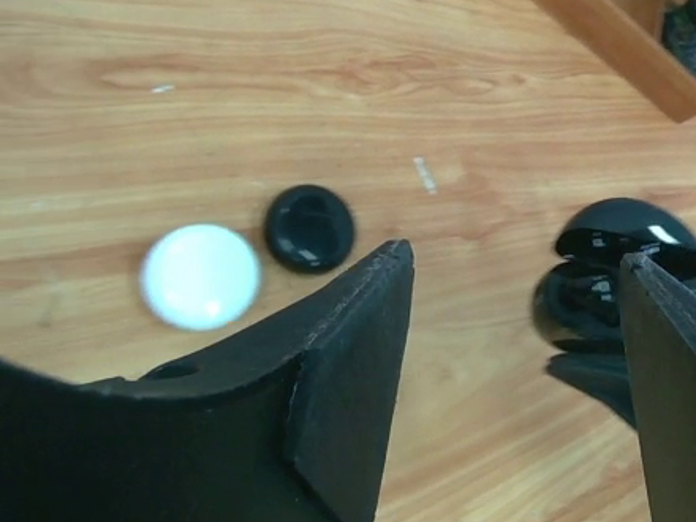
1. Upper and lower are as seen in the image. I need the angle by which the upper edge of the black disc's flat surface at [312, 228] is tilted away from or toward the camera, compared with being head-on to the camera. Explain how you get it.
Normal (right, down, forward): x=0.40, y=-0.24, z=-0.88
Result: away from the camera by 18°
